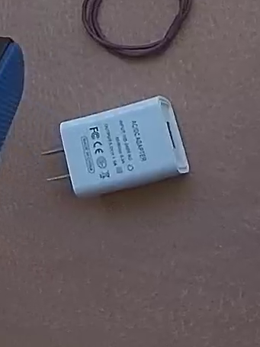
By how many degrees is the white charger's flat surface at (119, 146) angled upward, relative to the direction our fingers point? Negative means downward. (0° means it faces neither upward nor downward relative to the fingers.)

43

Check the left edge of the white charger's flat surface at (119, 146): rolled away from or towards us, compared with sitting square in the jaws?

Away from us.

